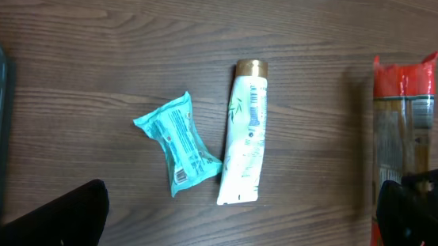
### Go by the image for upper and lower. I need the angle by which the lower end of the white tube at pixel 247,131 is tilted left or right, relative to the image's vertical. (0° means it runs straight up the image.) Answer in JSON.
{"direction": "left", "degrees": 6}

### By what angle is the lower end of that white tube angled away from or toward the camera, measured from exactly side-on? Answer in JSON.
{"direction": "away", "degrees": 4}

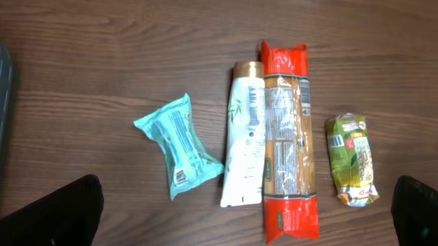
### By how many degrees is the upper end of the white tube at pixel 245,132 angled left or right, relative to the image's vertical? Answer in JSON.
{"direction": "right", "degrees": 4}

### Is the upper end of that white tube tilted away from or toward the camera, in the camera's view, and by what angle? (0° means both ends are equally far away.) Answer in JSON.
{"direction": "away", "degrees": 1}

